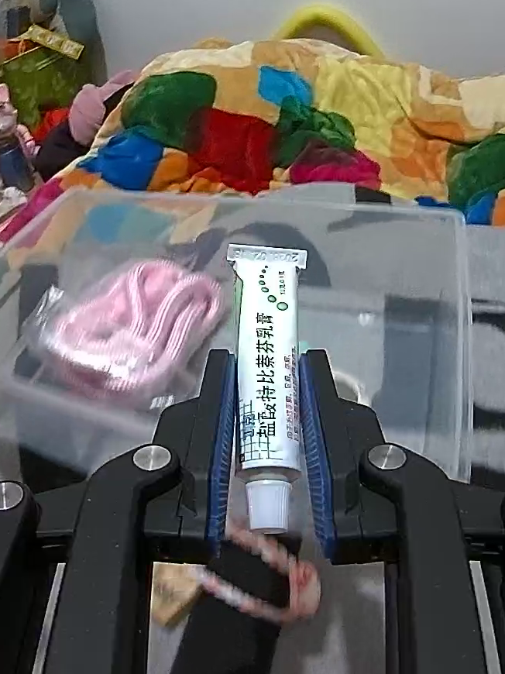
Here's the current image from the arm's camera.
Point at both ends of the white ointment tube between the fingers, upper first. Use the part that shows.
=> (264, 243) and (270, 536)
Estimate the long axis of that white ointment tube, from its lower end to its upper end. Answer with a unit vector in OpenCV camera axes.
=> x=0.00, y=-0.85, z=0.52
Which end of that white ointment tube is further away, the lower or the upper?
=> upper
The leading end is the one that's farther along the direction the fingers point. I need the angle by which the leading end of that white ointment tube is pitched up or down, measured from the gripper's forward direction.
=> 33° up
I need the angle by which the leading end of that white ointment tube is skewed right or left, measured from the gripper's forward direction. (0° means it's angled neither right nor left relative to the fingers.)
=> 1° left
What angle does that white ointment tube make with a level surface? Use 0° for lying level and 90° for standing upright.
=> 13°
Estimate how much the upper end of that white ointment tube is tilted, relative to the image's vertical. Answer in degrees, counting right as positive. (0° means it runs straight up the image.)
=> -1
